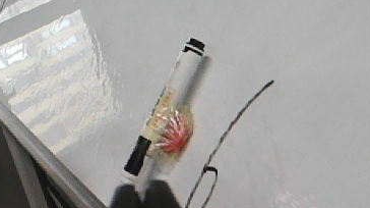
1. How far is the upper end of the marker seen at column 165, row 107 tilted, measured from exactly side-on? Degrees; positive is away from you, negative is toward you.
1
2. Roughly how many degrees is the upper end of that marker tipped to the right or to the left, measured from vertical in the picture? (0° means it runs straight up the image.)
30° right
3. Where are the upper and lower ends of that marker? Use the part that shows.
column 202, row 42 and column 128, row 172
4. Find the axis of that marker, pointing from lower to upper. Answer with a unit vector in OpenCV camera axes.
x=0.50, y=-0.87, z=0.05
